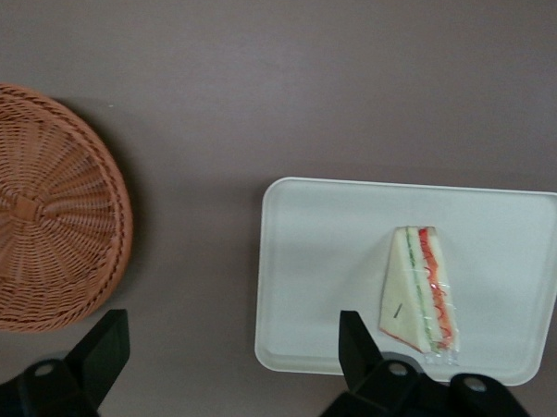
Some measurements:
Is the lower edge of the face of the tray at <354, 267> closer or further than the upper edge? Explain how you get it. Normal (right, down, forward): [0.01, 0.22, -0.97]
Result: further
